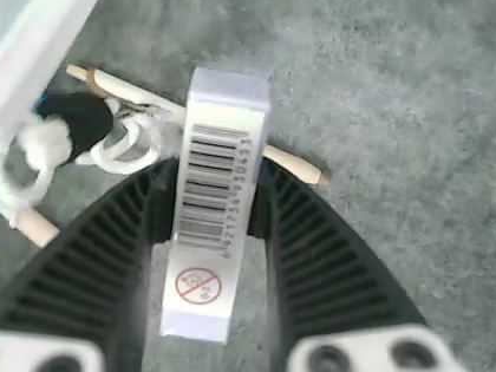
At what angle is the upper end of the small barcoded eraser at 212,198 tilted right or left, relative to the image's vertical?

10° right.

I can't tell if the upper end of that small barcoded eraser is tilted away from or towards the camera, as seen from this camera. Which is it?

Towards the camera.

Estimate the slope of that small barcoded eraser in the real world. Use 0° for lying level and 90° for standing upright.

16°.

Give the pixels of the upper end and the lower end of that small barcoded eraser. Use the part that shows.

233,72 and 188,339

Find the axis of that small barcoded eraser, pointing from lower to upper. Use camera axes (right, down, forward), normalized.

(0.17, -0.85, -0.51)

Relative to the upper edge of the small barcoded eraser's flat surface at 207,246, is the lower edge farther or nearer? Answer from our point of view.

Farther.

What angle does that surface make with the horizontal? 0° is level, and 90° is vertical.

14°.

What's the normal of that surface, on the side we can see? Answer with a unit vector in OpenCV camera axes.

(-0.04, 0.47, -0.88)

